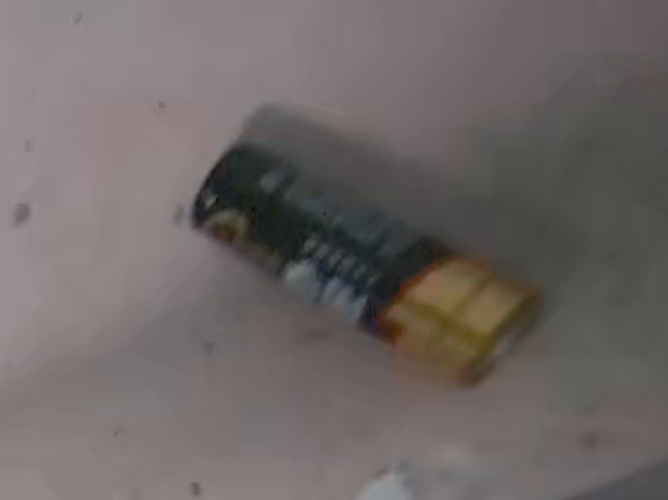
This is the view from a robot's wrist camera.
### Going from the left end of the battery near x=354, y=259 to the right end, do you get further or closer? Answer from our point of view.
Closer

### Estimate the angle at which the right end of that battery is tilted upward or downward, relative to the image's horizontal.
29° downward

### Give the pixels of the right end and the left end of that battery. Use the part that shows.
x=511, y=348 and x=205, y=175

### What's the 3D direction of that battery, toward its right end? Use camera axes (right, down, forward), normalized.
(0.77, 0.50, -0.39)

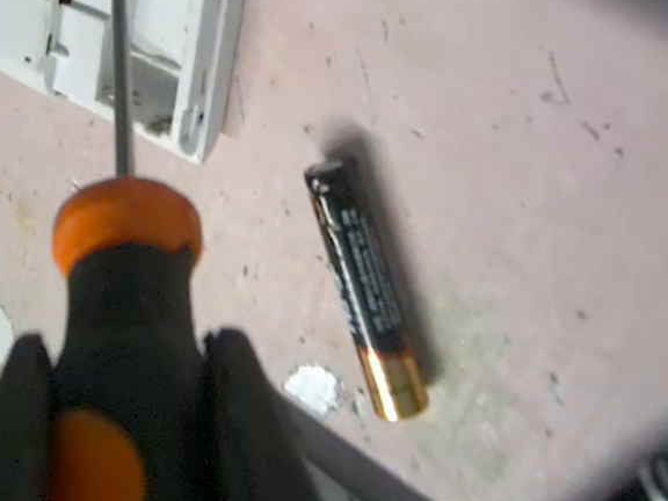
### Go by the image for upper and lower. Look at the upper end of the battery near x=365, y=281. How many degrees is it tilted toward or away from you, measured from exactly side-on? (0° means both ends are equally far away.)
20° toward me

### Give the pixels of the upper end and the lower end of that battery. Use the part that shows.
x=327, y=160 and x=407, y=418

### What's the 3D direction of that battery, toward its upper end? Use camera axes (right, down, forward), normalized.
(-0.27, -0.92, -0.29)

